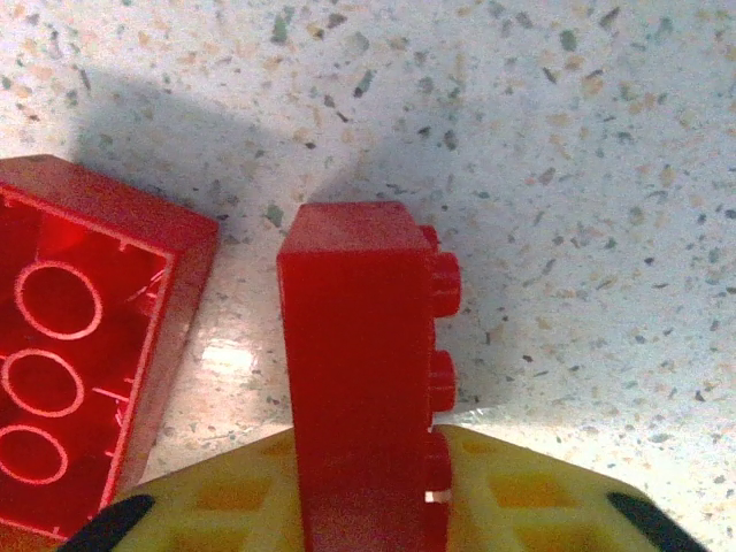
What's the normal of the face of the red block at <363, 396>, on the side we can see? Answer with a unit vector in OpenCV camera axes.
(0.07, 0.32, -0.94)

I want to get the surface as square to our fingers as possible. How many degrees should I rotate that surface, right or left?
turn it 5 degrees left

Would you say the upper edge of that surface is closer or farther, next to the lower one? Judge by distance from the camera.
closer

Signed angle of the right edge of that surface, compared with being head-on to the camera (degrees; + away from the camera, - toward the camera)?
4

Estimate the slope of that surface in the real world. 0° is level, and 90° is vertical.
5 degrees

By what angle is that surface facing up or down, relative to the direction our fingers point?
7 degrees up

